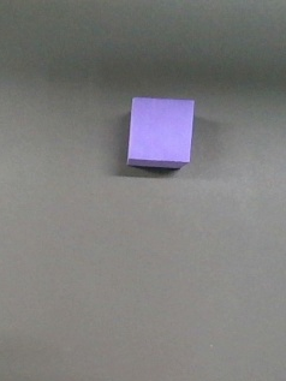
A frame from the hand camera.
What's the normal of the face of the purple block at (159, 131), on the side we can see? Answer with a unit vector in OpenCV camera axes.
[0.01, -0.04, -1.00]

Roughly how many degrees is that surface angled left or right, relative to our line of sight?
Right by 2°

